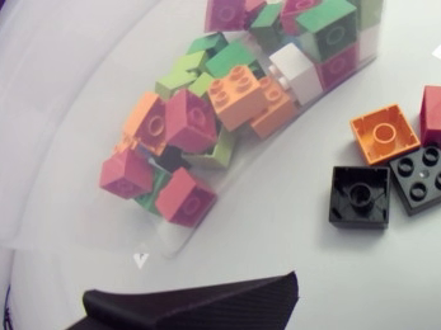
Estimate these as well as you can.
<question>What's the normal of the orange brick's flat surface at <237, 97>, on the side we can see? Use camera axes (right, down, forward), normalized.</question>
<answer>[0.53, 0.63, -0.56]</answer>
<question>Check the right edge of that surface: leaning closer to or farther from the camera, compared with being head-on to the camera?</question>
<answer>farther</answer>
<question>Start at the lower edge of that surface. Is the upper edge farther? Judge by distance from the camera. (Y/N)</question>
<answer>N</answer>
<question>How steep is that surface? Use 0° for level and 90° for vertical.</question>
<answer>85 degrees</answer>
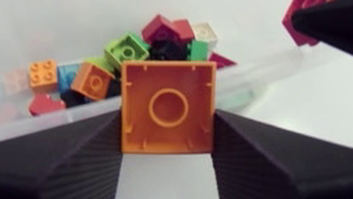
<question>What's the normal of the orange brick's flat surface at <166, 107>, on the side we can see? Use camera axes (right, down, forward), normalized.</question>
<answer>[0.06, 0.11, -0.99]</answer>
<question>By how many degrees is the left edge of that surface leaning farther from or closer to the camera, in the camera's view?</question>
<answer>closer by 2 degrees</answer>
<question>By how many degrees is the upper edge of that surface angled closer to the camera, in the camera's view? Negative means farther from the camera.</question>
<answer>8</answer>
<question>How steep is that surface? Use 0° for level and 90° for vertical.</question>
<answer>33 degrees</answer>
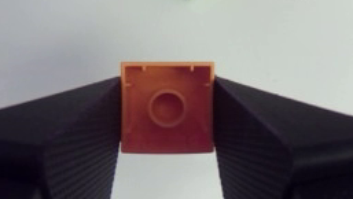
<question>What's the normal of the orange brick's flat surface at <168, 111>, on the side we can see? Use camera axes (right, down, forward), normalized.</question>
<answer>[-0.03, 0.29, -0.96]</answer>
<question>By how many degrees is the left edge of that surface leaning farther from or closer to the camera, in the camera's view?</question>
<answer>farther by 4 degrees</answer>
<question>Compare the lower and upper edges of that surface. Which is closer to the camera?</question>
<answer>upper</answer>
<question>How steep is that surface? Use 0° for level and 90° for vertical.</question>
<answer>25 degrees</answer>
